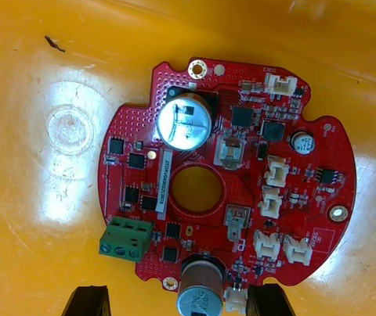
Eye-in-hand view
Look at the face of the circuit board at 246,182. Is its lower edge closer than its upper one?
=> No
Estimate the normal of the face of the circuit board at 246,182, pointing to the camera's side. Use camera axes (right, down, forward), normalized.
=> [-0.13, 0.29, -0.95]
